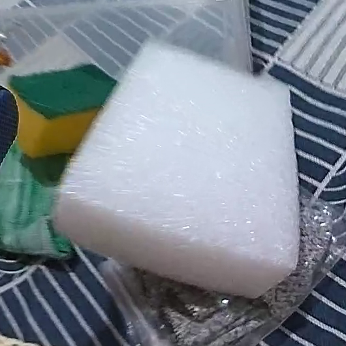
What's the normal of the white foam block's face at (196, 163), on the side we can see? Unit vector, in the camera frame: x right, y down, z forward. x=0.20, y=-0.62, z=-0.76
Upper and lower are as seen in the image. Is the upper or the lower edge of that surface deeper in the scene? upper
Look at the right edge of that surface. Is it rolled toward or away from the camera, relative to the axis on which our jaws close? away
